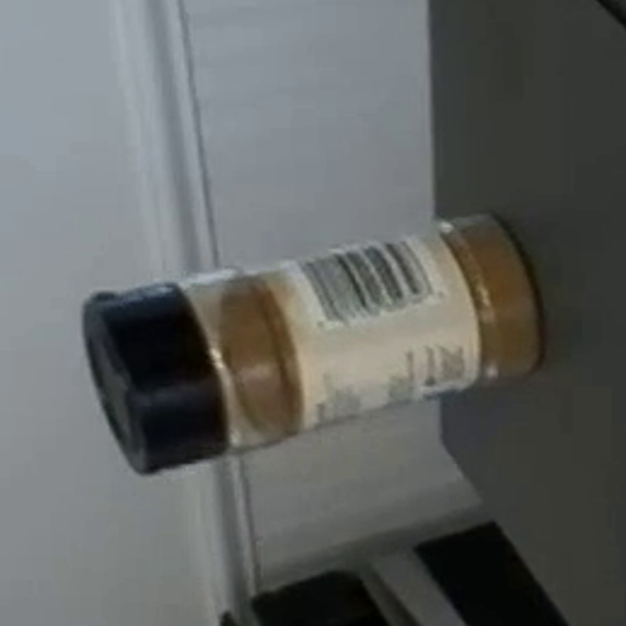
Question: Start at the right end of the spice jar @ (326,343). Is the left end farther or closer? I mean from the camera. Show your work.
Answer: Ends: left (101,408); right (534,282)
Axis, right to left (right, down, forward): x=-0.93, y=0.29, z=-0.21
Result: closer

